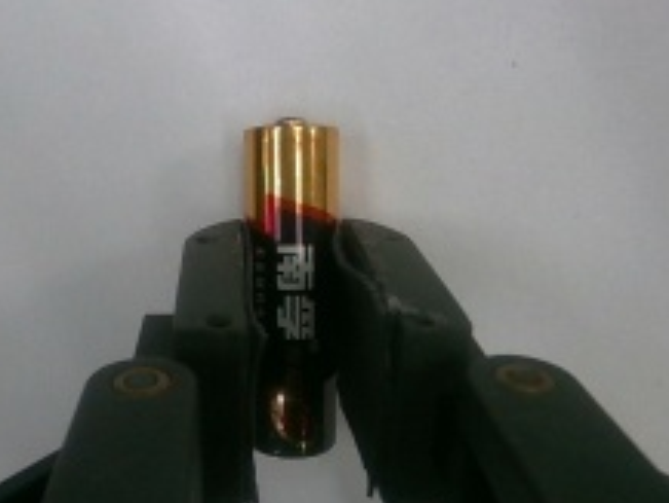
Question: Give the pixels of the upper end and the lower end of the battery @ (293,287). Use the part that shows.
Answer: (287,118) and (299,455)

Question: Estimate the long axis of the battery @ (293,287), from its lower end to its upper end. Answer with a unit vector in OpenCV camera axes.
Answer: x=-0.03, y=-1.00, z=-0.07

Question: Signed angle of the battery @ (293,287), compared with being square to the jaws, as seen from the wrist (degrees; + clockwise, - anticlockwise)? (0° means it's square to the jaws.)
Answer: -3

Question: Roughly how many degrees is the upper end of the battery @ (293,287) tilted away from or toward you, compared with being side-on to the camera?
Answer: toward by 7°

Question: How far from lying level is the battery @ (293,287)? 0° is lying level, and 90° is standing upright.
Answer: 1°

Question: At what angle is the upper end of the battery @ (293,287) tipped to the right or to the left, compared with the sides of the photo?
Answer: left by 2°

